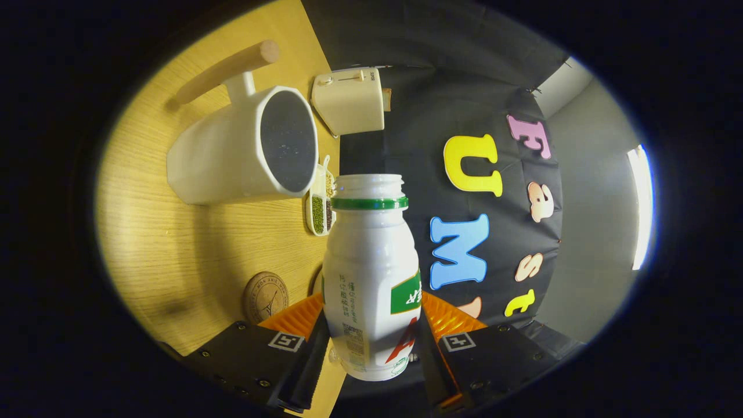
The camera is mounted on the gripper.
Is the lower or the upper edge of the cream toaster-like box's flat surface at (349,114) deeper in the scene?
Lower.
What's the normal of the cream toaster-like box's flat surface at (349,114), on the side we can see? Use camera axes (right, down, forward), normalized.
x=0.13, y=0.99, z=-0.07
